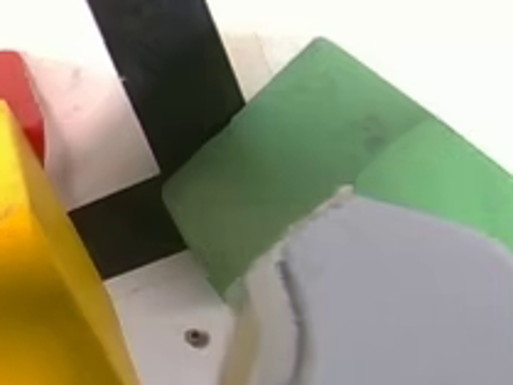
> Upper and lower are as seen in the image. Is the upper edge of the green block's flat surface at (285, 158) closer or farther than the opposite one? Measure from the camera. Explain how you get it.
Normal (right, down, forward): [-0.63, -0.59, -0.51]
Result: farther
